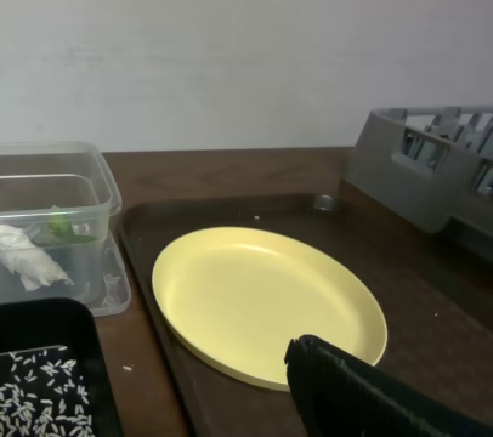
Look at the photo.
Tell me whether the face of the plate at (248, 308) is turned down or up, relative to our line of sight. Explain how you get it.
Normal (right, down, forward): x=0.22, y=-0.84, z=-0.50
Result: up
